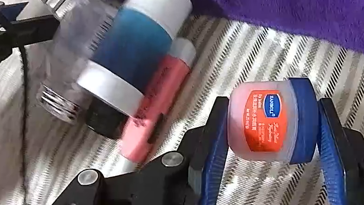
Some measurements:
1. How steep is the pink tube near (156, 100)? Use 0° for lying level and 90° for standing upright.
3°
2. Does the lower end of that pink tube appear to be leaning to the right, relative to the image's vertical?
nope
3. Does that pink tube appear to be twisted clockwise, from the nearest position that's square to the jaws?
yep
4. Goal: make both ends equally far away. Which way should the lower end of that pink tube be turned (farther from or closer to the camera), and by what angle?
turn it 5° farther from the camera
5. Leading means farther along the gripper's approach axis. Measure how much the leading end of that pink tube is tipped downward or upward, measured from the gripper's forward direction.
45° upward
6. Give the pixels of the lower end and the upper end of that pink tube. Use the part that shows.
(126, 160) and (189, 41)
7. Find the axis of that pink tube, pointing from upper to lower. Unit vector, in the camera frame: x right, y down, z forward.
[-0.46, 0.88, -0.12]
